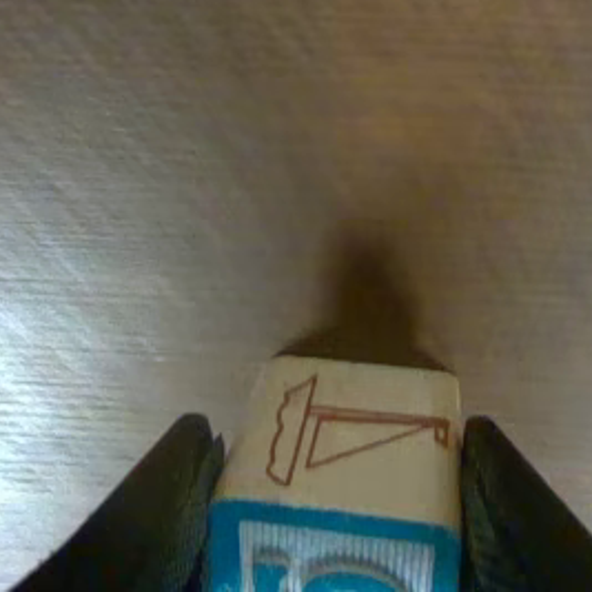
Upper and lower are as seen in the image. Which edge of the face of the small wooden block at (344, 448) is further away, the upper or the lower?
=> upper
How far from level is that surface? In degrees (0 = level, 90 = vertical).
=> 83°
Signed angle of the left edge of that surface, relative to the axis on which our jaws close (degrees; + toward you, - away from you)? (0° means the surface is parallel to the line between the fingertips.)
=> 0
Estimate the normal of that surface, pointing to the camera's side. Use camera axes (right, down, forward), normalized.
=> (-0.02, -0.83, -0.56)
